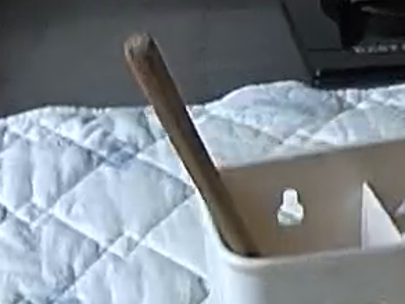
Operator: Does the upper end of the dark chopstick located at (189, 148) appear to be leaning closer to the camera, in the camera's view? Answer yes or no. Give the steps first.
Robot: Ends: upper (133, 35); lower (250, 260)
Axis, lower to upper (right, down, forward): [-0.30, -0.57, -0.77]
Result: yes
